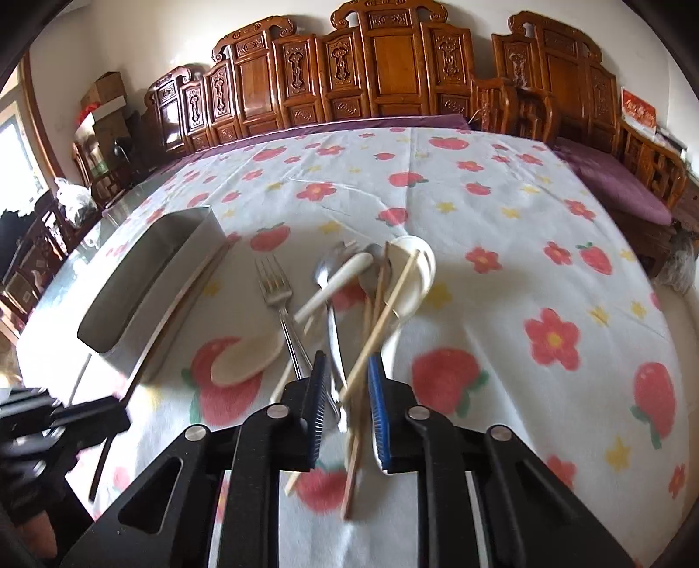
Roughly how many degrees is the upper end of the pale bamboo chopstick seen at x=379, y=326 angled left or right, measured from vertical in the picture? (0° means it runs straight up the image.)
Right by 26°.

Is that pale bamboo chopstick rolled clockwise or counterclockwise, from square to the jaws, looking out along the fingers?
Clockwise.

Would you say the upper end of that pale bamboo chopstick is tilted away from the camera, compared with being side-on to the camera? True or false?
True.

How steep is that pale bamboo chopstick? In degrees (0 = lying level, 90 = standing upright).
9°.

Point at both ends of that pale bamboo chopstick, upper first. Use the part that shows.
x=416, y=249 and x=340, y=403

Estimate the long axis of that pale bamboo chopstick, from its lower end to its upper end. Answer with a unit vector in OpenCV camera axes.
x=0.45, y=-0.79, z=0.41

